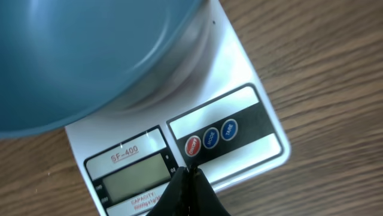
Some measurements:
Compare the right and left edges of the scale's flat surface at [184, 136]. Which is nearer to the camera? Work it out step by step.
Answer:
Normal (right, down, forward): [-0.10, 0.00, -0.99]
Result: the right edge
